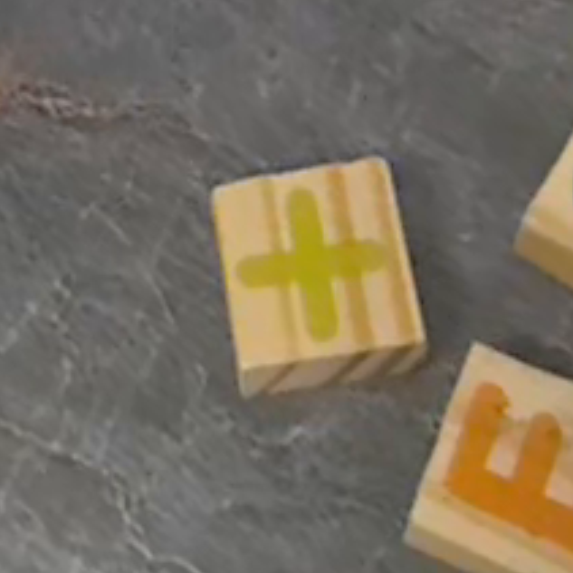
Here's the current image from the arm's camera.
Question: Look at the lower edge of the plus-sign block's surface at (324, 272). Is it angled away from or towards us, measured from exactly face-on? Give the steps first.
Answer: Normal (right, down, forward): (0.01, -0.33, -0.95)
Result: Towards.

